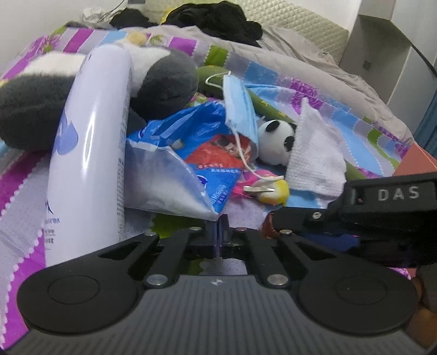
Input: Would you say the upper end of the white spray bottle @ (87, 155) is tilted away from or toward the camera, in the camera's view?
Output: Away.
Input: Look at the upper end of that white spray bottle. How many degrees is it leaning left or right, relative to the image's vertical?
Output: 7° right.
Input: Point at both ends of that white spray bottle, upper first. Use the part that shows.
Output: (115, 45) and (87, 269)
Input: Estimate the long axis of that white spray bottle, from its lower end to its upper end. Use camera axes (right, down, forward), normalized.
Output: x=-0.16, y=-0.93, z=0.33
